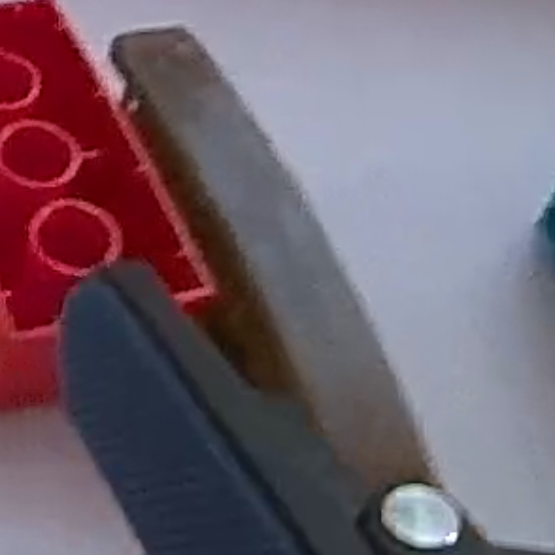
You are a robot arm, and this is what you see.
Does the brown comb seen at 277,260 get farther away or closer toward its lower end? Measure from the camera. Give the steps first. Ends: lower 399,504; upper 138,23
Axis, upper to lower (right, down, forward): [0.47, 0.79, -0.41]
Result: Closer
